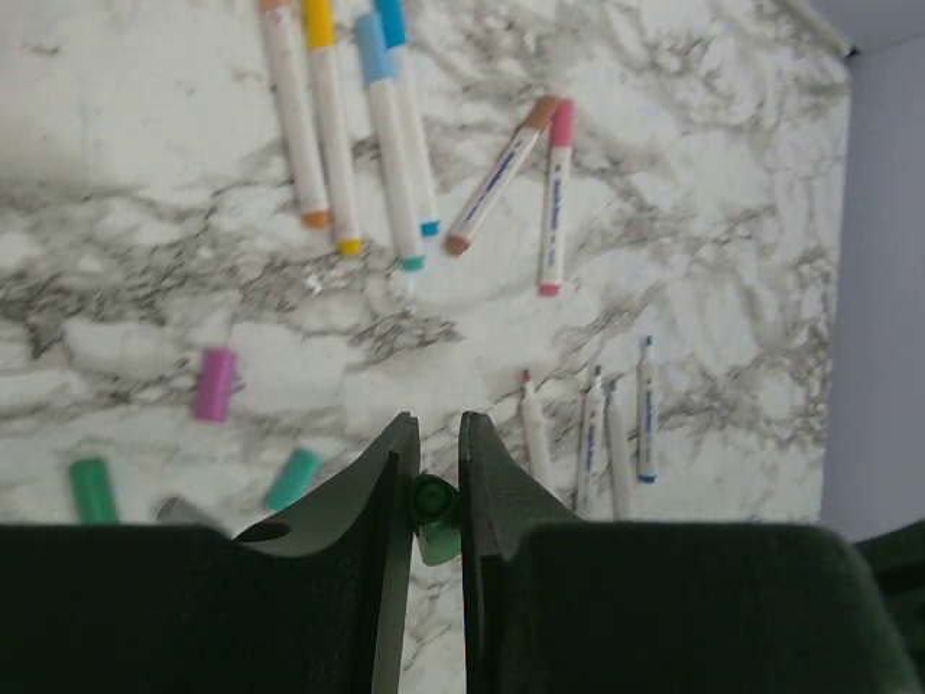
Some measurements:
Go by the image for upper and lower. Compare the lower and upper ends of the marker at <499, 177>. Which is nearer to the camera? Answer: Lower.
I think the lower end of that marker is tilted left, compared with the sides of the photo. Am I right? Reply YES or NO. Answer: YES
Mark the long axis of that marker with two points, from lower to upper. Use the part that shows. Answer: <448, 251> and <554, 96>
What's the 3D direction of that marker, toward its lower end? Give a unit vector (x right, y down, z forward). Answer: x=-0.50, y=0.80, z=-0.33
